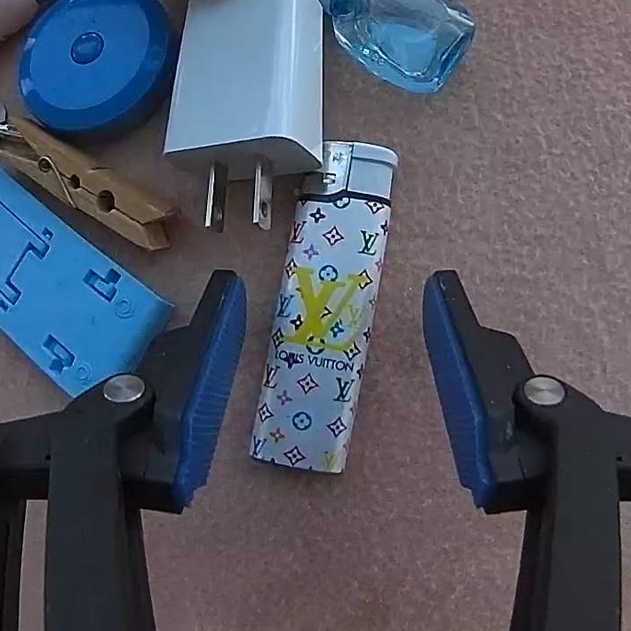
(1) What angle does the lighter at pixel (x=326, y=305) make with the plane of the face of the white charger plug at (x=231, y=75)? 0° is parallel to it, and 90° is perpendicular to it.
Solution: 1°
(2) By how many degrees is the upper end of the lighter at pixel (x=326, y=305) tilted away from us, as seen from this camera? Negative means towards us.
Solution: 4
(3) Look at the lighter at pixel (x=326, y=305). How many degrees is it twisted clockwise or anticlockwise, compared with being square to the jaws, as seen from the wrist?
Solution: clockwise by 12°
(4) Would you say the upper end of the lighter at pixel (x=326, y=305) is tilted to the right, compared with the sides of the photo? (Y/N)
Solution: Y
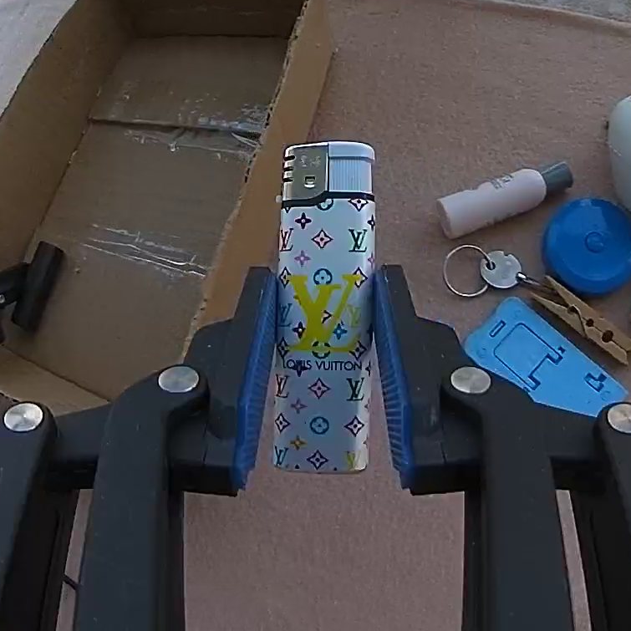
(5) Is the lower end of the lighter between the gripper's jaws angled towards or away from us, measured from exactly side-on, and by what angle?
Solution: away by 1°
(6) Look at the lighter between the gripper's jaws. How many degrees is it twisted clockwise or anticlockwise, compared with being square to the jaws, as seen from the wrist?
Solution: clockwise by 1°
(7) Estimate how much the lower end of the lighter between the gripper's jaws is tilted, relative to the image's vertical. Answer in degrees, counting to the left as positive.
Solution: 1
